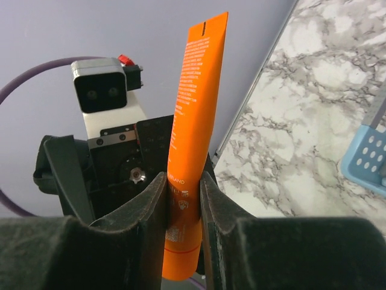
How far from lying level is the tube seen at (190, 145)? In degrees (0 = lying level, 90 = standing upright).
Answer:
16 degrees
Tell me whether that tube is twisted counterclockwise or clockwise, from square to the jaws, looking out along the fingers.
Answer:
Clockwise
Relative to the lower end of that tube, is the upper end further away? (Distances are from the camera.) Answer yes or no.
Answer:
No
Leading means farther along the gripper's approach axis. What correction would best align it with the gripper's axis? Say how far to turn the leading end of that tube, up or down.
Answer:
Turn it down by 52 degrees
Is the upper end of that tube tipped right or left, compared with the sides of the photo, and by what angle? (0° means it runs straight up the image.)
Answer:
Right by 6 degrees
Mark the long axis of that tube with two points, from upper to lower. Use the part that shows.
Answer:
(205, 9) and (176, 280)
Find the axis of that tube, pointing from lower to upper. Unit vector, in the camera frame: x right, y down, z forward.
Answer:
(0.11, -0.98, -0.19)
